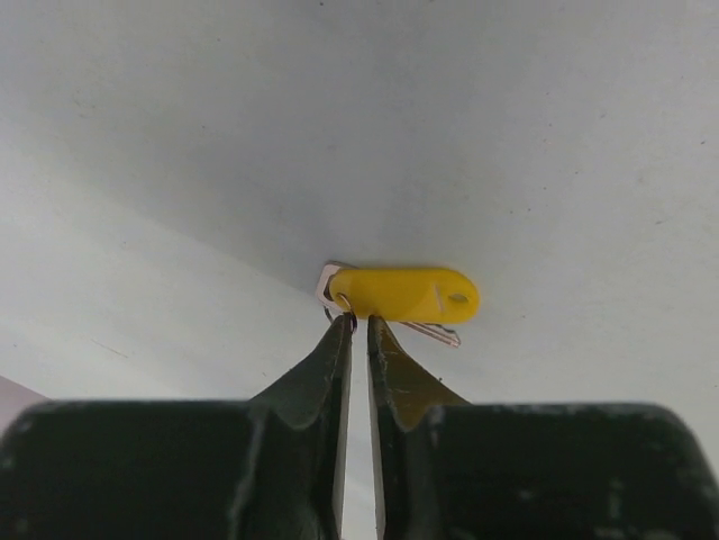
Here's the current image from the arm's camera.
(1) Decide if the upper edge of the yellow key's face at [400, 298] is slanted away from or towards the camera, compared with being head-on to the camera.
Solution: towards the camera
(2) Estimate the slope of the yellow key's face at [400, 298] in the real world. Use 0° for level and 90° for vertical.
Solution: 4°
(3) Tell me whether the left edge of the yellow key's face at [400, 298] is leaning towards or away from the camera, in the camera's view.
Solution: away from the camera
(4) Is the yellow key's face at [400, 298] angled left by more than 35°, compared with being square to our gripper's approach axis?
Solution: nope
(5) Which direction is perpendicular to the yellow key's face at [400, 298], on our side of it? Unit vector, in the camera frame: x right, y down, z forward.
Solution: [-0.33, 0.63, -0.70]
